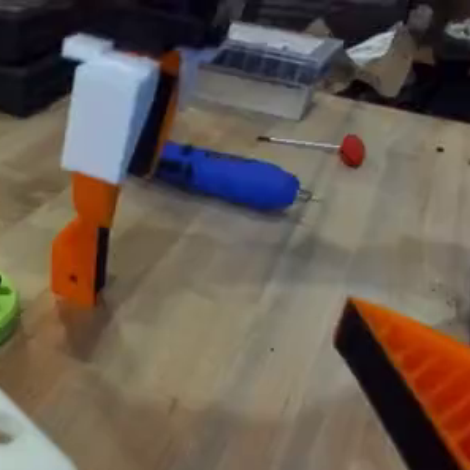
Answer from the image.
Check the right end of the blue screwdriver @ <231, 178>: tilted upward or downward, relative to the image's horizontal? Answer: down
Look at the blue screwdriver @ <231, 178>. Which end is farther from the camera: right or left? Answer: left
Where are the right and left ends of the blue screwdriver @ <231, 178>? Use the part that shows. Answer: <307, 199> and <159, 159>
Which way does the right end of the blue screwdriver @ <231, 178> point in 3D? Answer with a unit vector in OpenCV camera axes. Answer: (0.94, 0.31, -0.15)
